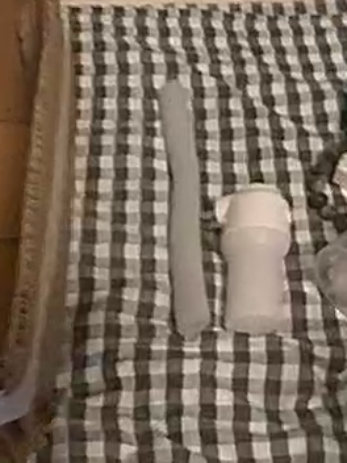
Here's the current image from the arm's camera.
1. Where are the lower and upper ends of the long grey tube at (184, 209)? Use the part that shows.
(191, 336) and (175, 81)
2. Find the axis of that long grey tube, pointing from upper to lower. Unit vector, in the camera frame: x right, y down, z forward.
(0.05, 0.83, -0.56)
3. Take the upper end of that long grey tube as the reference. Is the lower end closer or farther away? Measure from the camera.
Closer.
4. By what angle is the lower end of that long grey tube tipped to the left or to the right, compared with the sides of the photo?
Right by 4°.
